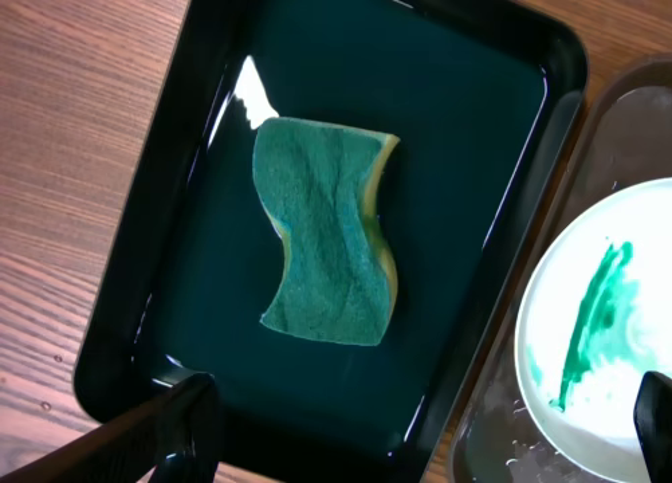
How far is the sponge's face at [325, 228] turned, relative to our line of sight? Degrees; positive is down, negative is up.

6

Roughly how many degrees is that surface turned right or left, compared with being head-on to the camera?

11° left.

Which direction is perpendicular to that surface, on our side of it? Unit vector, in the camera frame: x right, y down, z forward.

[-0.16, 0.13, -0.98]

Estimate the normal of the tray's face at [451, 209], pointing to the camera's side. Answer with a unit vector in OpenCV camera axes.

[-0.15, 0.12, -0.98]

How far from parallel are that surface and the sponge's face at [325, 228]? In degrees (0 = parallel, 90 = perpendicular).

1°.

